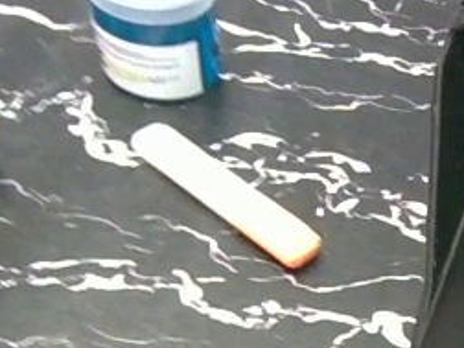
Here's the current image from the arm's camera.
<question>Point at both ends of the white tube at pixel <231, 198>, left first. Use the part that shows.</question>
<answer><139, 129> and <314, 260></answer>
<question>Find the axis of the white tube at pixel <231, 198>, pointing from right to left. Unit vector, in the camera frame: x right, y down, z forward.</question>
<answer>[-0.64, -0.48, 0.60]</answer>
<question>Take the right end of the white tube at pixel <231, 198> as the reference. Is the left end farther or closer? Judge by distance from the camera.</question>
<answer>Farther.</answer>
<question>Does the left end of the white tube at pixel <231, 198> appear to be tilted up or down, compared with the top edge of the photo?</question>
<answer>Up.</answer>
